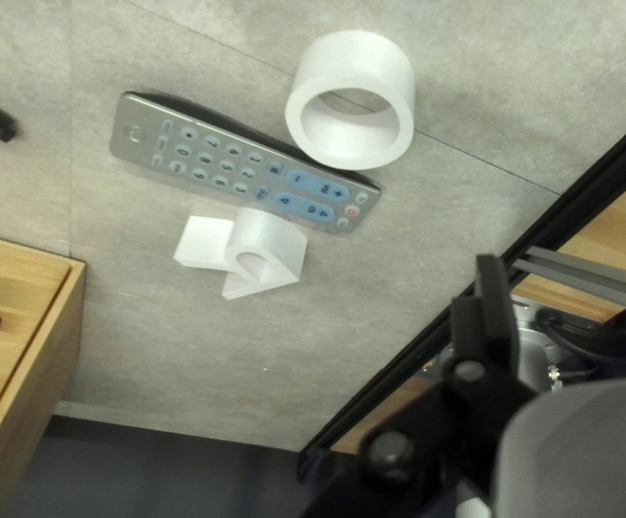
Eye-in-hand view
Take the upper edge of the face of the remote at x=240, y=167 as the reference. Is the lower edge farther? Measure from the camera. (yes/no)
yes

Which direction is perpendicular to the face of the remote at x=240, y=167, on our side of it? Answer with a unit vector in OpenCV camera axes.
x=-0.06, y=0.78, z=-0.63

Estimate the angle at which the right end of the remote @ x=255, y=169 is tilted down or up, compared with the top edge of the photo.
down by 22°

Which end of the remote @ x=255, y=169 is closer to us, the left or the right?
left

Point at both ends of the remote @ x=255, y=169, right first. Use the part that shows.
x=372, y=216 and x=114, y=112

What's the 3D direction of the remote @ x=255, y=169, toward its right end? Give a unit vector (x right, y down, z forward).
x=0.91, y=0.31, z=0.28

